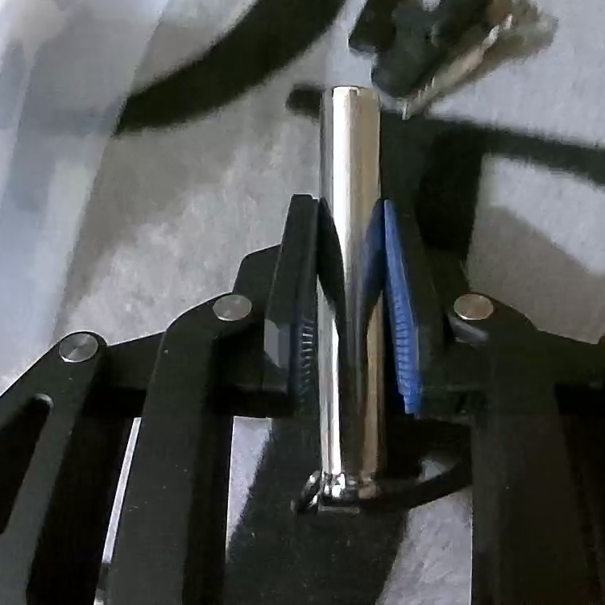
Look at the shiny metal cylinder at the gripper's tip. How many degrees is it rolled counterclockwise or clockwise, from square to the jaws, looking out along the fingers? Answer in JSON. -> {"direction": "counterclockwise", "degrees": 1}
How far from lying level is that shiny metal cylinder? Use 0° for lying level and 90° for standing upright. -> 16 degrees
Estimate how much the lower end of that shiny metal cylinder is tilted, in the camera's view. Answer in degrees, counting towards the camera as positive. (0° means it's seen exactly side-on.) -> 0
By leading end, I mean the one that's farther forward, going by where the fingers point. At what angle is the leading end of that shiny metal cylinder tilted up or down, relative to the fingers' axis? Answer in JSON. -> {"direction": "up", "degrees": 52}
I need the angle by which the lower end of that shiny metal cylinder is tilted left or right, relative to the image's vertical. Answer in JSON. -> {"direction": "none", "degrees": 0}
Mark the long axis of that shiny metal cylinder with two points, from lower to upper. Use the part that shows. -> (x=351, y=501) and (x=348, y=87)
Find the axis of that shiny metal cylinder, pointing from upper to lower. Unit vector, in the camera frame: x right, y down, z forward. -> [-0.01, 1.00, 0.02]
